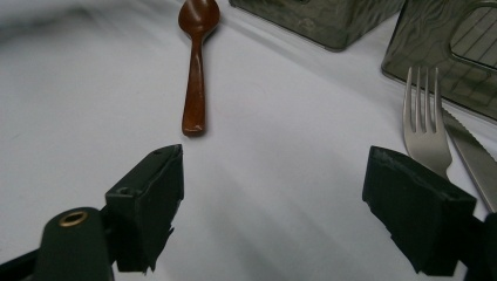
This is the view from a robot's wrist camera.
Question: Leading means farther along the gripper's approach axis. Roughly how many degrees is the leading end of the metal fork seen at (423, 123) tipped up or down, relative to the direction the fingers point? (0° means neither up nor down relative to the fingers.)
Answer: Up by 38°

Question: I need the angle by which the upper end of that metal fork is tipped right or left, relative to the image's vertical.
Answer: Left by 14°

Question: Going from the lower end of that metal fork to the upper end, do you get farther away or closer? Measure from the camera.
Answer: Farther away

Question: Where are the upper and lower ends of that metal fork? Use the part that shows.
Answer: (409, 68) and (437, 179)

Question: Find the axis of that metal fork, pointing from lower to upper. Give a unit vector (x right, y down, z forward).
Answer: (0.19, -0.81, 0.55)

